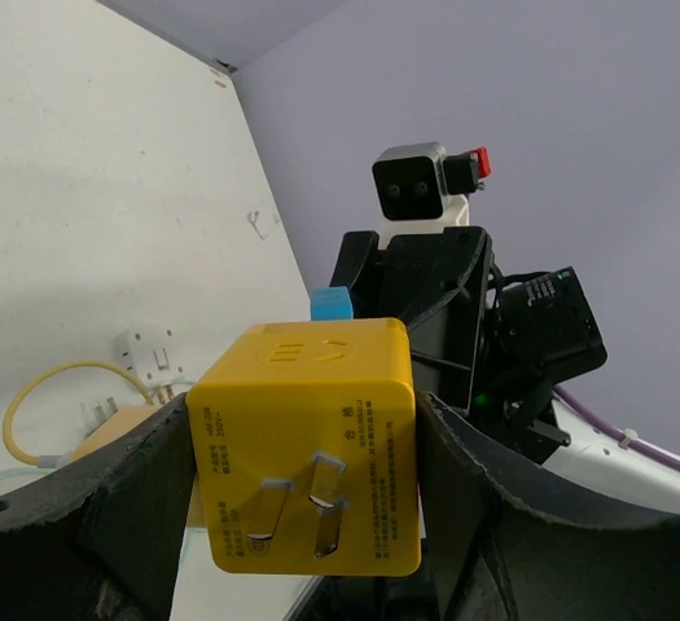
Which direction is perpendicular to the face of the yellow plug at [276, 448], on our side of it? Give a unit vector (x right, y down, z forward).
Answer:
[-0.09, 0.19, -0.98]
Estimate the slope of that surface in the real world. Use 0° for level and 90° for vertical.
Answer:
77°
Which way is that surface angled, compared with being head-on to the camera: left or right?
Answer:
Left
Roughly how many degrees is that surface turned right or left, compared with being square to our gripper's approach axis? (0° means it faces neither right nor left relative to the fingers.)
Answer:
8° left
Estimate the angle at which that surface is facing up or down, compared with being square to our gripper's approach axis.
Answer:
37° up
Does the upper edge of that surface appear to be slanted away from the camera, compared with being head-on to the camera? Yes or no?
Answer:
No
